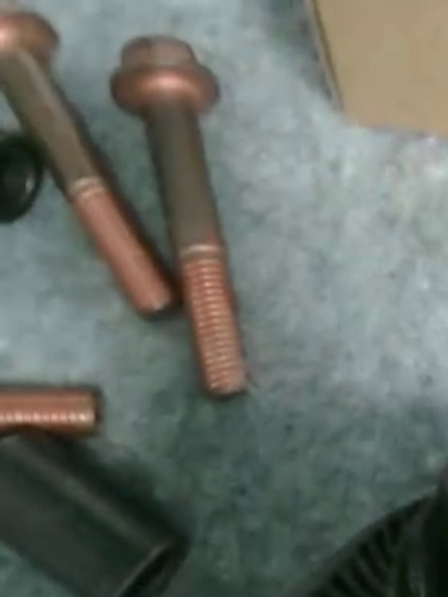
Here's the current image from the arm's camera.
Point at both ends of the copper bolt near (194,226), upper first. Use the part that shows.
(154,37) and (230,394)
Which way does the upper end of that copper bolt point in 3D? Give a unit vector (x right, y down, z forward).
[-0.16, -0.92, 0.34]
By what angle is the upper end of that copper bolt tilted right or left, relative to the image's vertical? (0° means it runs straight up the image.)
12 degrees left.
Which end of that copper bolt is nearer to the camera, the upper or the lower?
Lower.
